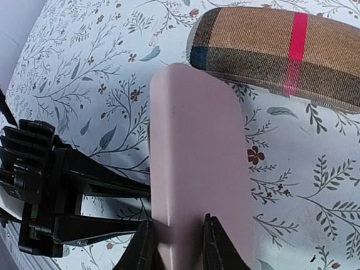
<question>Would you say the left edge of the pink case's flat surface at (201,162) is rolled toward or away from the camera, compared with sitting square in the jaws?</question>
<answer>toward the camera</answer>
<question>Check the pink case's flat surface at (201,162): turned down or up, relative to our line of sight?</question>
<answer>up</answer>
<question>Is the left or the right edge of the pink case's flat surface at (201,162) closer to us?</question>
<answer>the left edge</answer>
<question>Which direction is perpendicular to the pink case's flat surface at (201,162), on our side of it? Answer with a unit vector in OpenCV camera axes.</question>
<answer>[0.73, -0.18, -0.66]</answer>
